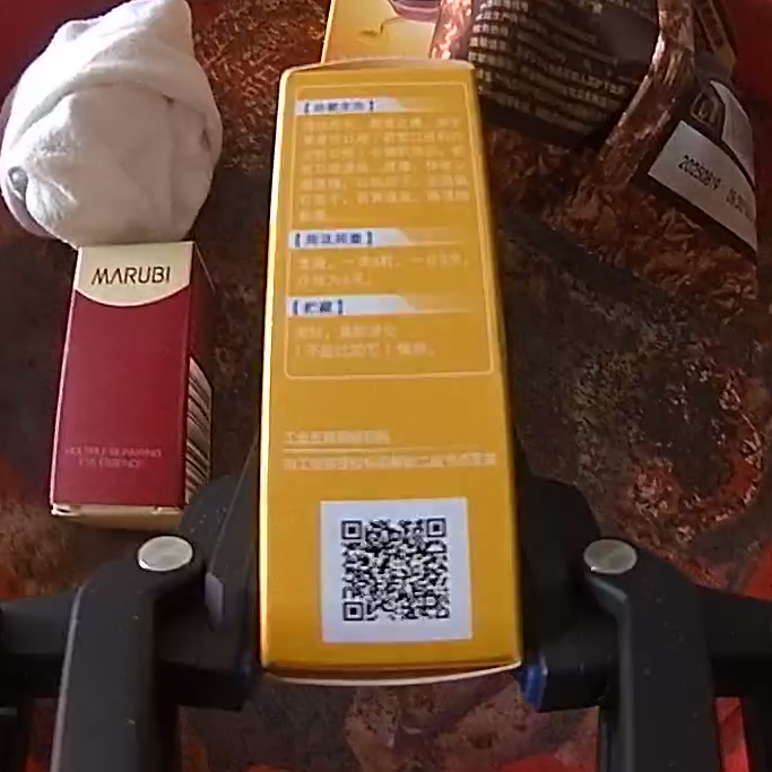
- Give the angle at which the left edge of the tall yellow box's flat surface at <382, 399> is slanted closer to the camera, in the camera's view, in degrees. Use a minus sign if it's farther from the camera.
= 1
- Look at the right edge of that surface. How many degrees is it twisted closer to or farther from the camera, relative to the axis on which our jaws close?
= 0 deg
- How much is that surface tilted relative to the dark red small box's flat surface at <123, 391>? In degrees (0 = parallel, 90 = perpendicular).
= 4 deg
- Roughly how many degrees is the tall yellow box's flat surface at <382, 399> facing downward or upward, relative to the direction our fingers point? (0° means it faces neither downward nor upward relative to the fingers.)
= 42 deg upward
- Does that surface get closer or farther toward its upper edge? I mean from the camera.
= Farther
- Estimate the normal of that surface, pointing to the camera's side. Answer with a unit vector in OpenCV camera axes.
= (0.01, -0.25, -0.97)
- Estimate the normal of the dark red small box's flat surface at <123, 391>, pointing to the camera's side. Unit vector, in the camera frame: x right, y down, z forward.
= (0.04, -0.30, -0.95)
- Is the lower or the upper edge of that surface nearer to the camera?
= The lower edge
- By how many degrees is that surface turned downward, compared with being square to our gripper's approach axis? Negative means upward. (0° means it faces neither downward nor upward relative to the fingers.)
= -45
